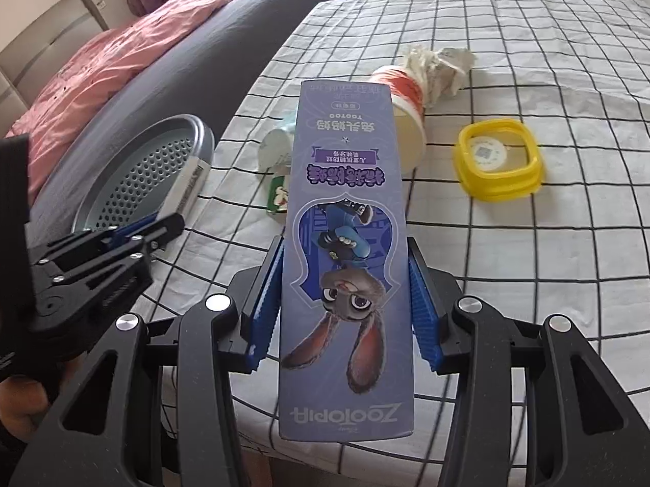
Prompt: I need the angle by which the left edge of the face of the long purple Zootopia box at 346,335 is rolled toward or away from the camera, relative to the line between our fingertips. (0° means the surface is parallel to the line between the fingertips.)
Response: toward the camera by 3°

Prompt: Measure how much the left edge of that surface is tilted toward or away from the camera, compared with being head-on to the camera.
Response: toward the camera by 4°

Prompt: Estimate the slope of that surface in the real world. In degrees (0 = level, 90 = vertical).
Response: 21°

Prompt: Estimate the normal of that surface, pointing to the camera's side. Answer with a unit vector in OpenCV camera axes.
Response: [0.01, -0.35, -0.94]

